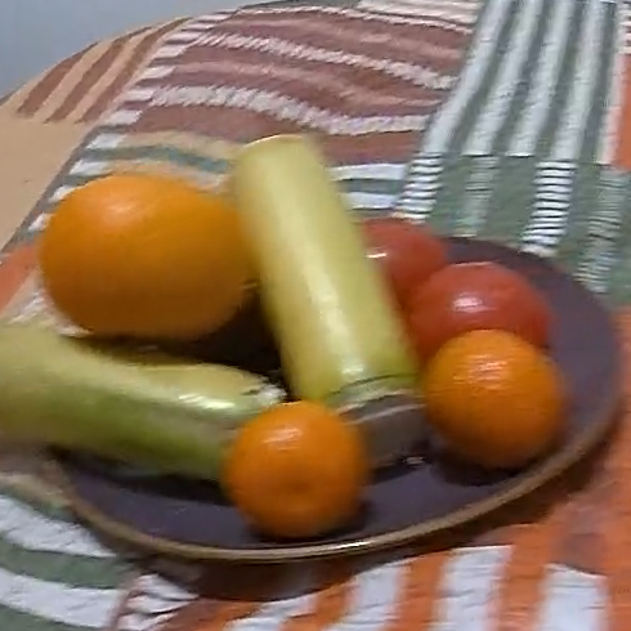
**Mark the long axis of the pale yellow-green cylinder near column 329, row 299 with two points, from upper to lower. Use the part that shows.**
column 263, row 139 and column 389, row 463

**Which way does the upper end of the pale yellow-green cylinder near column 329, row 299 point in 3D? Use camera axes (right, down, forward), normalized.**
[-0.29, -0.81, 0.50]

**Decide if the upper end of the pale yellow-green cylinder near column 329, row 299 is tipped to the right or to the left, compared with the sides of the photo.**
Left.

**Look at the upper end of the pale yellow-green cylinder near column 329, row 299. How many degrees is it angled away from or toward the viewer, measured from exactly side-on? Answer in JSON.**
{"direction": "away", "degrees": 33}

